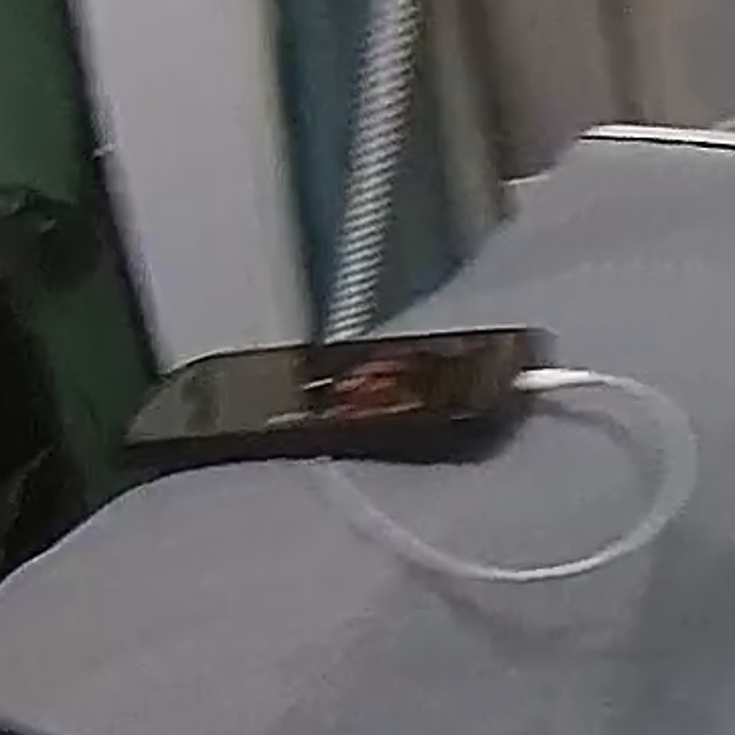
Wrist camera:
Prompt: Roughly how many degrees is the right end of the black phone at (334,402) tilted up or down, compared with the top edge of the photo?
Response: 4 deg up.

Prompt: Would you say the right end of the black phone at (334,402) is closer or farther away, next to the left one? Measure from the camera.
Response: Closer.

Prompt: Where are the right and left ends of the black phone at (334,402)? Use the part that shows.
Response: (546,390) and (125,419)

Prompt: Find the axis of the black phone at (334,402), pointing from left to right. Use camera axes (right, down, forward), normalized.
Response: x=0.91, y=-0.03, z=-0.42

